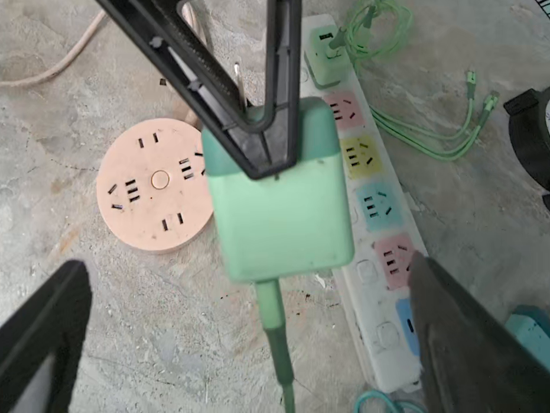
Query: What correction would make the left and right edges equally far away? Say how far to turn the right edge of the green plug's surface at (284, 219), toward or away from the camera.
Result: turn it 4 degrees toward the camera
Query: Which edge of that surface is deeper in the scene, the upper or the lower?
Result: lower
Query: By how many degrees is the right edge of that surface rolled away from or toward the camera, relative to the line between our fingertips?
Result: 2 degrees toward
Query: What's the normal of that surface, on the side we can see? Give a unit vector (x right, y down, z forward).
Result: (0.05, 0.42, -0.91)
